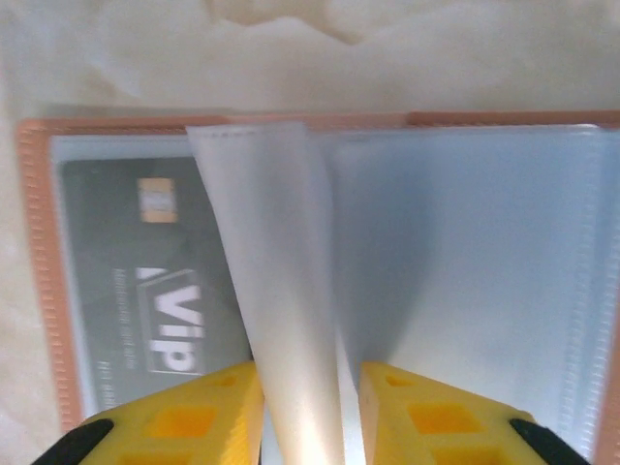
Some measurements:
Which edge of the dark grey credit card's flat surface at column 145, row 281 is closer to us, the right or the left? the right edge
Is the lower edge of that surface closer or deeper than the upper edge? deeper
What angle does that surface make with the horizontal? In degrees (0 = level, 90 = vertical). 3°
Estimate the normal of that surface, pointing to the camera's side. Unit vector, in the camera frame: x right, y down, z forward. (-0.23, 0.17, -0.96)
